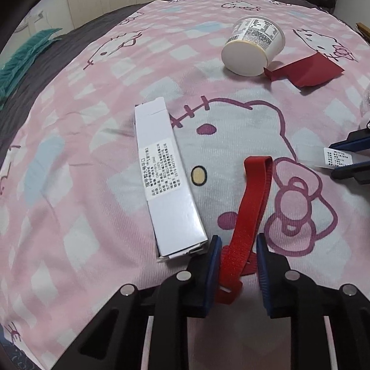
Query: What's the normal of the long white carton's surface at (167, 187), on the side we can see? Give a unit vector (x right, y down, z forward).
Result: (-0.22, -0.41, -0.88)
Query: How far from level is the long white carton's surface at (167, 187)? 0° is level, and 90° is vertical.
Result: 5°.
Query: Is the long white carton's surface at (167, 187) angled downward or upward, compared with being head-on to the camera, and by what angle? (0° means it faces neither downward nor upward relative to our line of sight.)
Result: Up by 25°.
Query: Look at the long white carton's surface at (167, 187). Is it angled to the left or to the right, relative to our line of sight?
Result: Left.
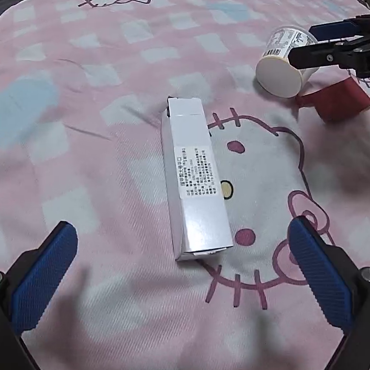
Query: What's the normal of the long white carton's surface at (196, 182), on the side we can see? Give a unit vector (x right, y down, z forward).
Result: (0.09, -0.48, -0.87)
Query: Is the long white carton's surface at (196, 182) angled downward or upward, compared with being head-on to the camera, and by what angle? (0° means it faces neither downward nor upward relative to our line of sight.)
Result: Up by 30°.
